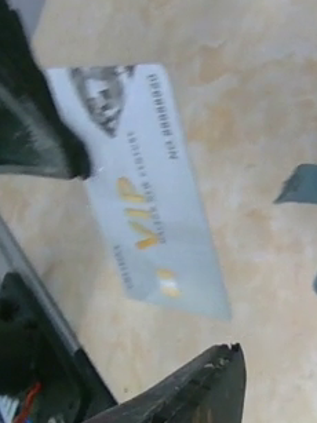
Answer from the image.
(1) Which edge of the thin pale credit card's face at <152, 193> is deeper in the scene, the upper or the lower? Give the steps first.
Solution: Normal (right, down, forward): (-0.67, 0.39, -0.63)
Result: Lower.
